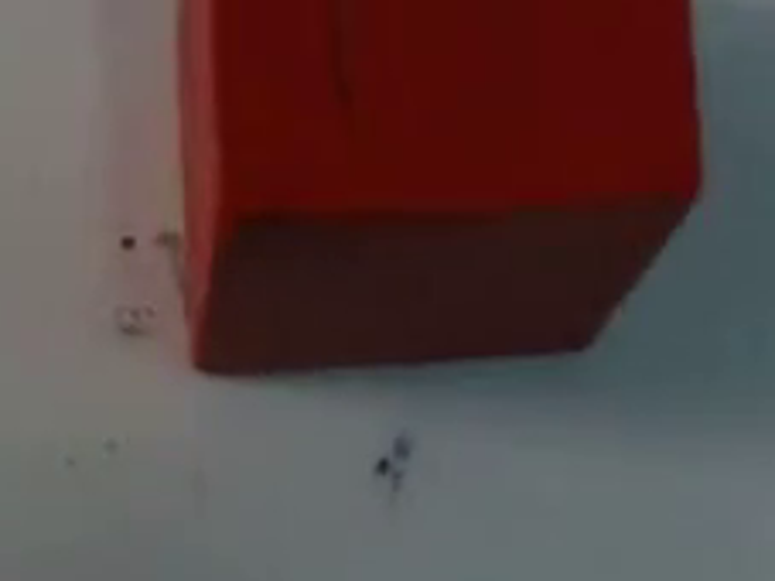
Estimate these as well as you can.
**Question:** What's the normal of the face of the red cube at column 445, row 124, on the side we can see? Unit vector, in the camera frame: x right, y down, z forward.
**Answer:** (0.12, -0.37, -0.92)

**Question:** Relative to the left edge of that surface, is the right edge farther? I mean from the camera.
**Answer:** Yes

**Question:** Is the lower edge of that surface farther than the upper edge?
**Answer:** No

